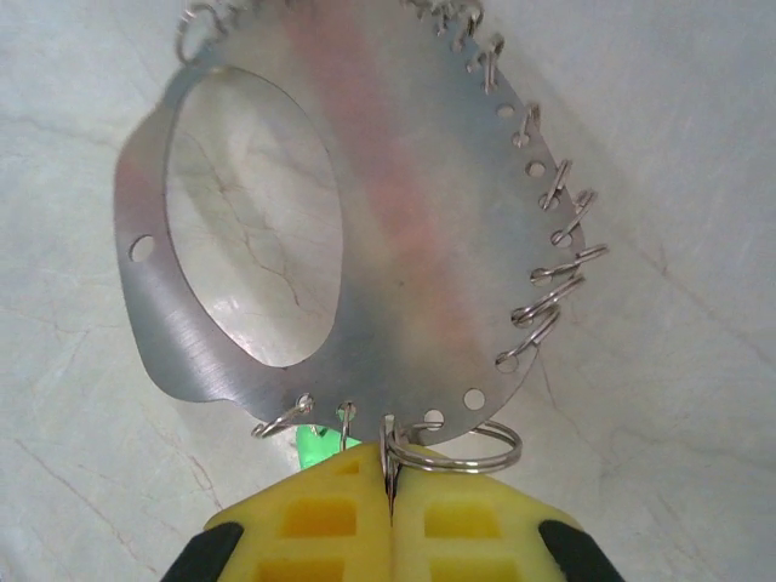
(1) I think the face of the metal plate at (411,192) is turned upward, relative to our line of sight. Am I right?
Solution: Yes
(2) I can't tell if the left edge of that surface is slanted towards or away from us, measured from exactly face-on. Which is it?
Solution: Away
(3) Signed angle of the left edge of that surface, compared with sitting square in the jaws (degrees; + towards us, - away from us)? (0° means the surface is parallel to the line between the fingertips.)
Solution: -17
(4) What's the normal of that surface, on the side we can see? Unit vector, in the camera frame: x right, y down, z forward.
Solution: (-0.29, -0.09, -0.95)
